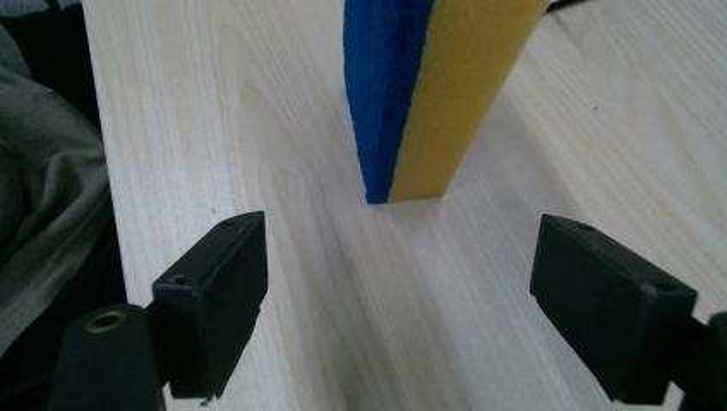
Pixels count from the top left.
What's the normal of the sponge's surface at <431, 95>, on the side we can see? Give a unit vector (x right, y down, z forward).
(0.12, 0.90, -0.42)

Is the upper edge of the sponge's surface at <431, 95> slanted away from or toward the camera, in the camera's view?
Toward.

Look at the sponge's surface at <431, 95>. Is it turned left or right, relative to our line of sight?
Right.

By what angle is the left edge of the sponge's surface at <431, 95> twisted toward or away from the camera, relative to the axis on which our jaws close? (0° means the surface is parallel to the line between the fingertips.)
7 degrees toward.

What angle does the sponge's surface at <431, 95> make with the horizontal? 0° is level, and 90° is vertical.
87 degrees.

